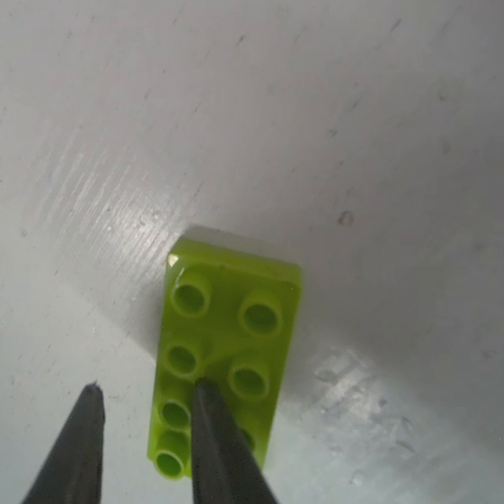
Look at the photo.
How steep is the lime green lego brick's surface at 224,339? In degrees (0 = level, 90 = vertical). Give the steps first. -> Normal (right, down, forward): x=0.05, y=0.40, z=-0.91
Up: x=-0.03, y=0.41, z=-0.91
Result: 5 degrees
